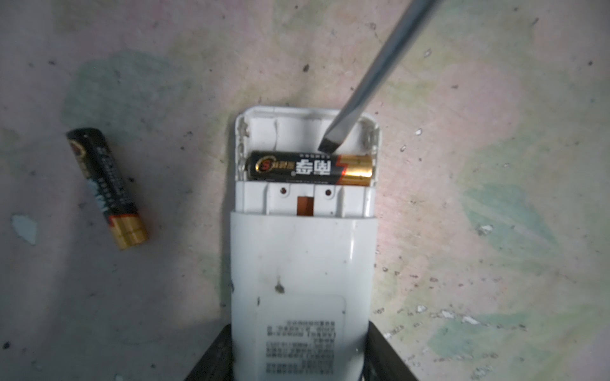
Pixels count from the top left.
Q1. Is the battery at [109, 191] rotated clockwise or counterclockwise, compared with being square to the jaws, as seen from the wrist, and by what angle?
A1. Counterclockwise by 21 degrees.

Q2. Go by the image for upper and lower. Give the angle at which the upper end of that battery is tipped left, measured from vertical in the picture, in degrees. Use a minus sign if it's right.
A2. 24

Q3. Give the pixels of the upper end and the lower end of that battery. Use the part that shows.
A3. [81, 128] and [134, 246]

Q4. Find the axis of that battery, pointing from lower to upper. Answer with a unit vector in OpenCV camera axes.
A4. [-0.34, -0.94, -0.07]

